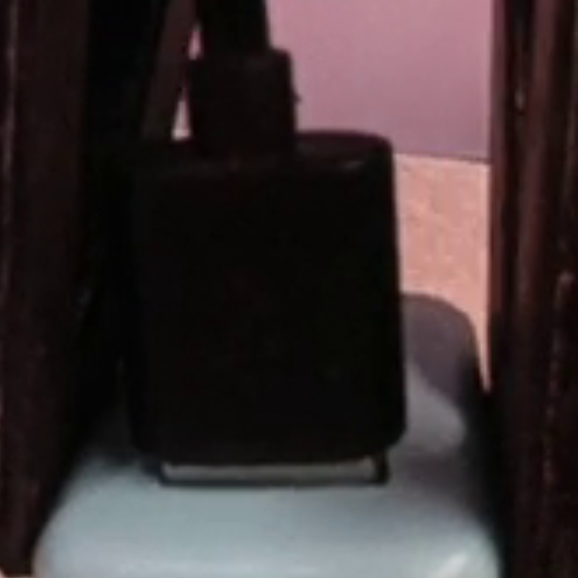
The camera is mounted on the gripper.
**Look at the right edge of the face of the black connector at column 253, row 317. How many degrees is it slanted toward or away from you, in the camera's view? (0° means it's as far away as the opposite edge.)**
away by 1°

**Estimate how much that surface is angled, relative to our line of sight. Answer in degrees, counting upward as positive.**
-11

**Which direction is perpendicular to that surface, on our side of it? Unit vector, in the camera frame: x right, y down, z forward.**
x=0.05, y=0.16, z=-0.99

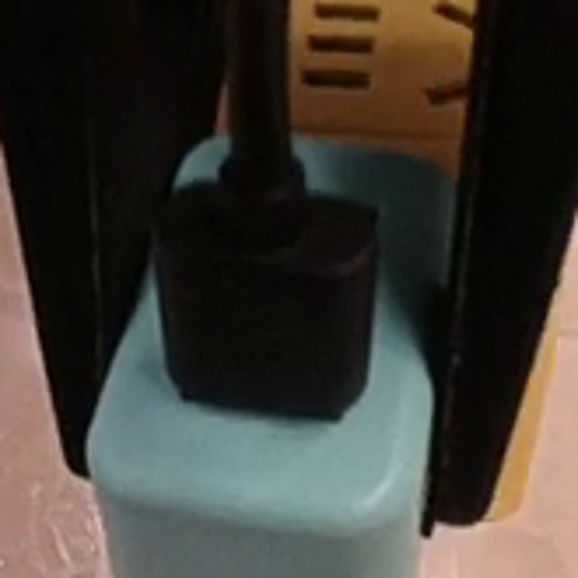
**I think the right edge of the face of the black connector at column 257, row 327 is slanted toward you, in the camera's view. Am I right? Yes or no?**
yes

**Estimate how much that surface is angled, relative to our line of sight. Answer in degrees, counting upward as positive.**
-47

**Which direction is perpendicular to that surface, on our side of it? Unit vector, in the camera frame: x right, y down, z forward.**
x=-0.20, y=0.69, z=-0.69

